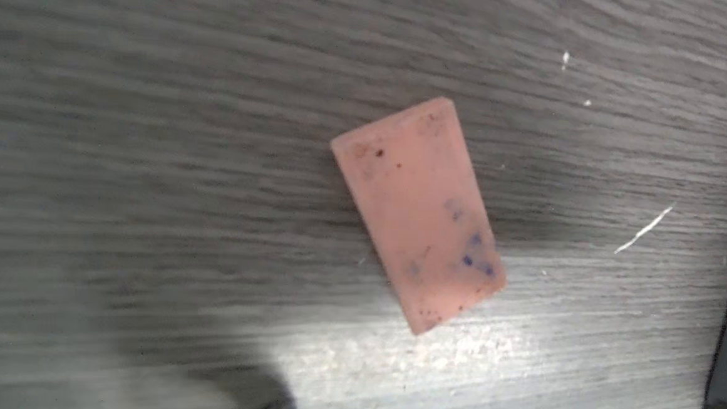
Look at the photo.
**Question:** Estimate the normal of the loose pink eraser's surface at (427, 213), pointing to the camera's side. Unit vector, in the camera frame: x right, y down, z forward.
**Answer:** (0.13, 0.28, -0.95)

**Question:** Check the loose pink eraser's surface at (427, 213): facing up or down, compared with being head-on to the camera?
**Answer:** down

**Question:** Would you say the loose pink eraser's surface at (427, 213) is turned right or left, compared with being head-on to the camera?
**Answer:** right

